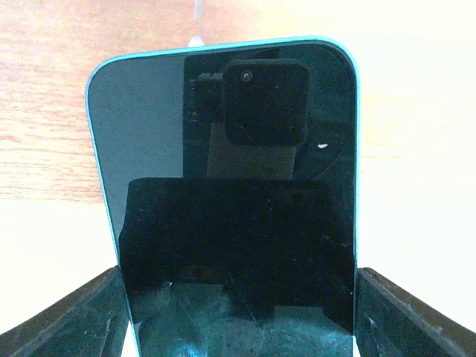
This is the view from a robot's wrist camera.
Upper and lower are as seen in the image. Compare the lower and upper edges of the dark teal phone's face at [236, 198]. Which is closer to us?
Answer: The upper edge.
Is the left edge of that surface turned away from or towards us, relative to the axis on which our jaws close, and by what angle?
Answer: Away from us by 2°.
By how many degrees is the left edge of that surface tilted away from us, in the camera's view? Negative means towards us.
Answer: 3
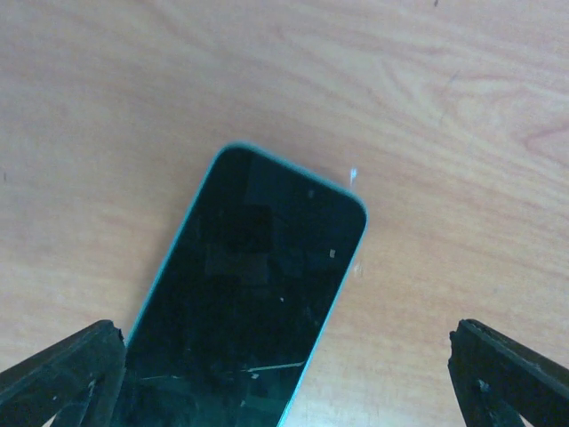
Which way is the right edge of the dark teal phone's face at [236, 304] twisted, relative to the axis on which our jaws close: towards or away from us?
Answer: Away from us.
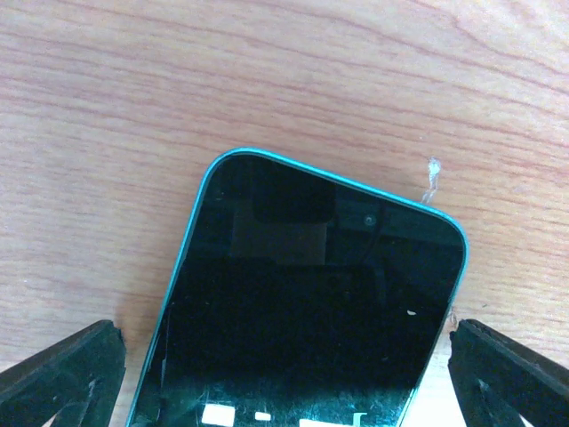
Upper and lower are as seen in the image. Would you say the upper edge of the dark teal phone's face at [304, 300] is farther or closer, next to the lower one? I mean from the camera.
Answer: Closer.
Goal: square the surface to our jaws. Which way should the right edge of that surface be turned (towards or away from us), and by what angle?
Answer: Turn it towards us by 3°.
